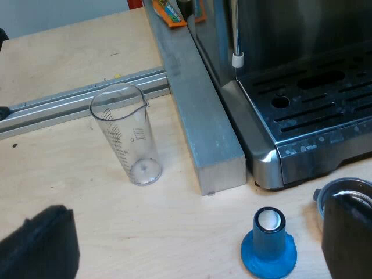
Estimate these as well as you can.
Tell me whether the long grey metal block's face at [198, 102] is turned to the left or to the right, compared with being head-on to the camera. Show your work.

Normal (right, down, forward): (-0.15, -0.66, -0.73)
Result: To the left

